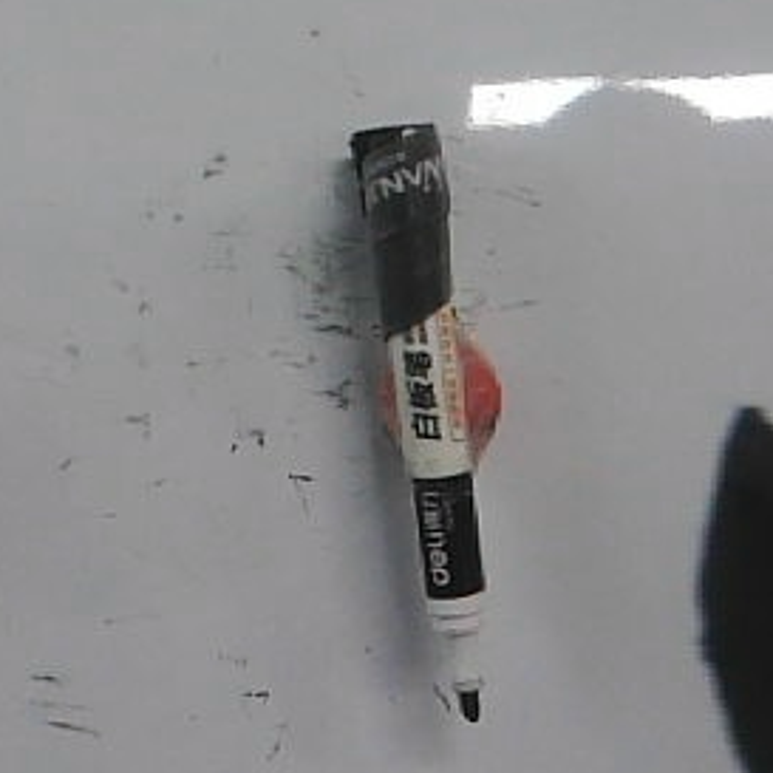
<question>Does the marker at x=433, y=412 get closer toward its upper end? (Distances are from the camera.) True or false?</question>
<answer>True</answer>
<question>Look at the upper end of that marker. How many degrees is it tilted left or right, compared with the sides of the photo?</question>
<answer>Left by 7°</answer>
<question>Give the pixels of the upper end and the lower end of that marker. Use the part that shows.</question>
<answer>x=396, y=125 and x=473, y=721</answer>
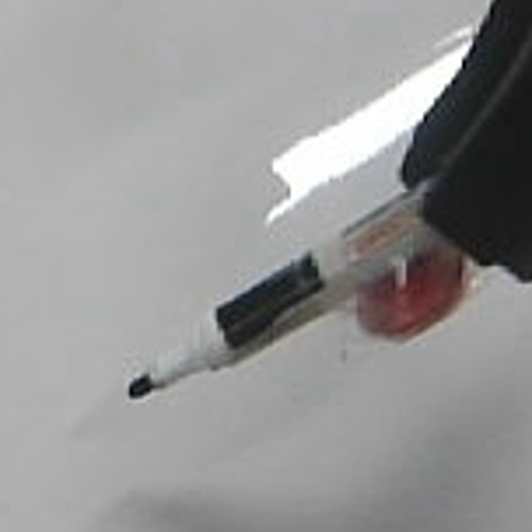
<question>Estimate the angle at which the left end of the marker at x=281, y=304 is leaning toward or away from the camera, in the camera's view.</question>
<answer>Away by 17°</answer>
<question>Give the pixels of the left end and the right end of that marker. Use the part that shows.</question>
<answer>x=128, y=395 and x=437, y=210</answer>
